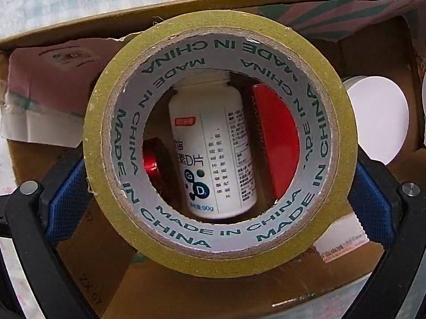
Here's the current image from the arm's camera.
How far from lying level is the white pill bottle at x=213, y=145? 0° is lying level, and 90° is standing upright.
4°.
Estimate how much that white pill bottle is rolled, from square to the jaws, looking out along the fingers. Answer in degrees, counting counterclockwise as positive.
11
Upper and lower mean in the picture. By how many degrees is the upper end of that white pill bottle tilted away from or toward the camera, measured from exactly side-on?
Toward by 10°.
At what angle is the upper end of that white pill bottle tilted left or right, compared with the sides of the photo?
Left by 11°.
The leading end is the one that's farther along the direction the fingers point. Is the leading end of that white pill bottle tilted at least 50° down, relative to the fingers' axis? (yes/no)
No.
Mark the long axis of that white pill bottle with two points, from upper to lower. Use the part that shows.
x=199, y=71 and x=227, y=218
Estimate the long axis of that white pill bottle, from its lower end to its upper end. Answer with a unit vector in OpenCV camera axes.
[-0.18, -0.96, -0.21]
